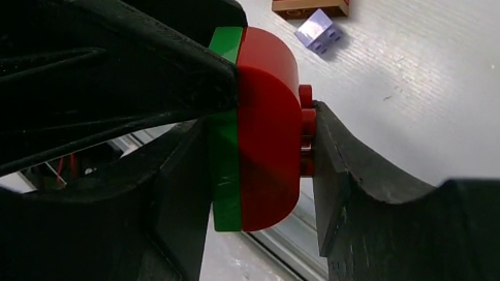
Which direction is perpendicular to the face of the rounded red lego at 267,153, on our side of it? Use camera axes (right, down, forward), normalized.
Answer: x=-0.02, y=0.57, z=-0.82
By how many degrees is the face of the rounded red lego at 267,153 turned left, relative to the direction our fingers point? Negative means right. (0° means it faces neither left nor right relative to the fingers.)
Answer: -3
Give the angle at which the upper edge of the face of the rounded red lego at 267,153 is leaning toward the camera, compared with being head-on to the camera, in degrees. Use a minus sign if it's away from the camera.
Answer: 37
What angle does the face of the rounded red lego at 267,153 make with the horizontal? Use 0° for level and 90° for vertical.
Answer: 43°
